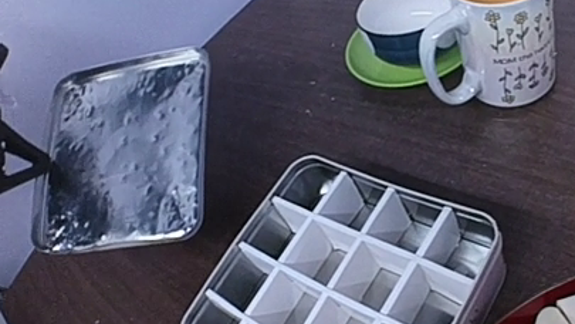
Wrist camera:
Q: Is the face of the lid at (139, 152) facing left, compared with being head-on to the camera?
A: Yes
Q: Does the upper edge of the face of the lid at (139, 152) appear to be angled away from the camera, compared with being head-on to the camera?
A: Yes
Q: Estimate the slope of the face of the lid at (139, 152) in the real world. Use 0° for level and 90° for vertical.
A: 19°
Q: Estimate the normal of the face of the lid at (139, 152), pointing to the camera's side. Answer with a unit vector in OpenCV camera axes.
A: [-0.30, -0.39, -0.87]
